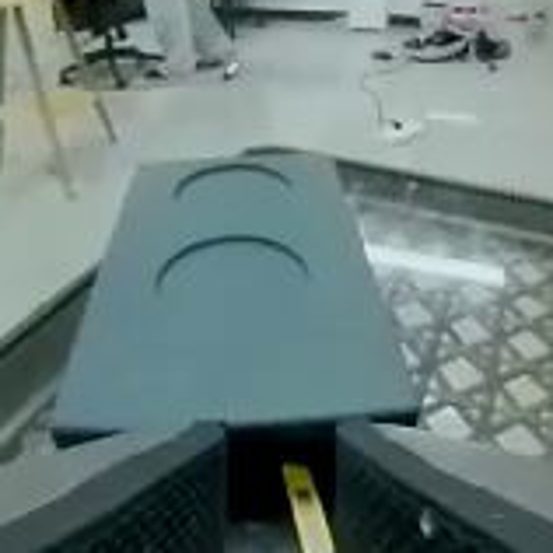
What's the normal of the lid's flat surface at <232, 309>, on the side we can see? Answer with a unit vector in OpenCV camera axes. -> (-0.02, -0.78, -0.62)
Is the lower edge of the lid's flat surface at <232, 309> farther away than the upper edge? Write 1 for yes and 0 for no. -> 0
